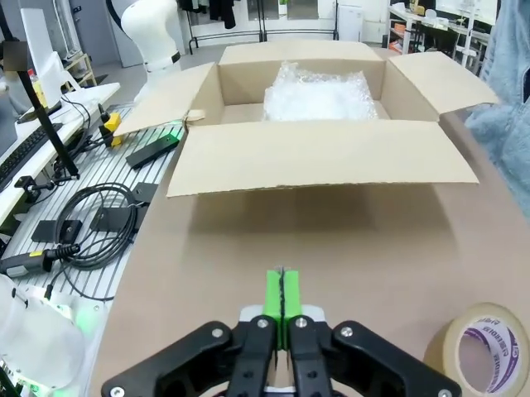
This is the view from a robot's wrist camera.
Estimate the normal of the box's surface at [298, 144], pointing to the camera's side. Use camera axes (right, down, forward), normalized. [-0.06, -0.71, -0.70]
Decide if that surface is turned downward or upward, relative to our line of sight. up
